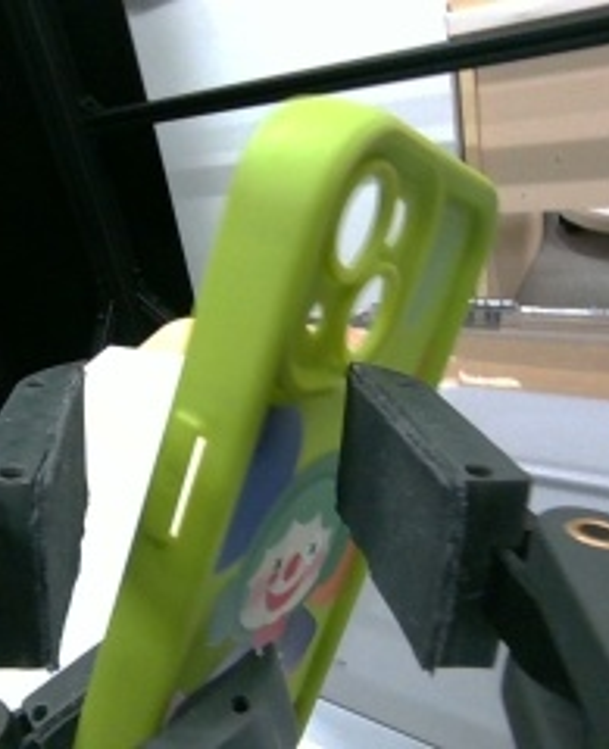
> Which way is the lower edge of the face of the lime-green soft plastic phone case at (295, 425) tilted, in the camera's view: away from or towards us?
Away from us
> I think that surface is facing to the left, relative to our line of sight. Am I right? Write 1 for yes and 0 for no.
0
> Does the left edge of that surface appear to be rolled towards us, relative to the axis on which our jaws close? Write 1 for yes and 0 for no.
1
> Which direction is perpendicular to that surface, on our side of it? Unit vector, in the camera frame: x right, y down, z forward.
[0.82, 0.37, -0.44]
